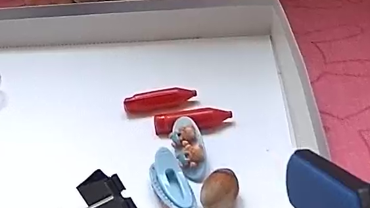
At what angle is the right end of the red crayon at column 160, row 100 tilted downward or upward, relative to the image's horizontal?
11° up
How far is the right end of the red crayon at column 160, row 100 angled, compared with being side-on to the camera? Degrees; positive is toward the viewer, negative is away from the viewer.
-6
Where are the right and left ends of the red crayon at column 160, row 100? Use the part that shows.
column 196, row 92 and column 123, row 107
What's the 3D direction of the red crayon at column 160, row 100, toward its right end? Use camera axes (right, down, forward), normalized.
[0.97, -0.19, 0.14]
